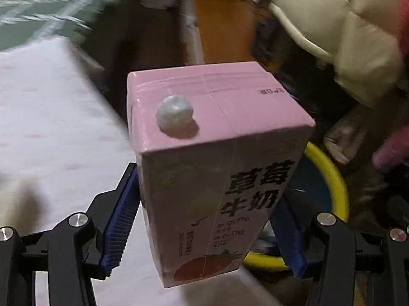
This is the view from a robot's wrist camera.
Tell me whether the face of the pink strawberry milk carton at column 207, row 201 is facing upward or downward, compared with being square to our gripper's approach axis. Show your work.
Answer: Normal (right, down, forward): (0.27, 0.70, -0.66)
Fingers: (-0.03, -0.43, 0.90)
Result: Downward.
